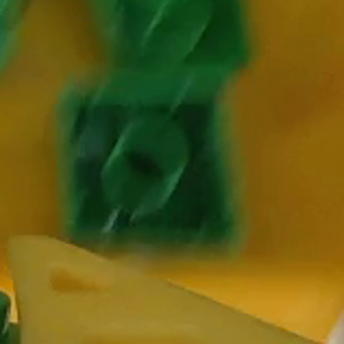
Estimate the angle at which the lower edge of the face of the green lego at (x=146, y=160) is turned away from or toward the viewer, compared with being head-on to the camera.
toward by 5°

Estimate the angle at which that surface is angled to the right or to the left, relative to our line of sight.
right by 9°

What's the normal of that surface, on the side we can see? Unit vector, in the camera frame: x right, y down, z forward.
(0.19, -0.07, -0.98)

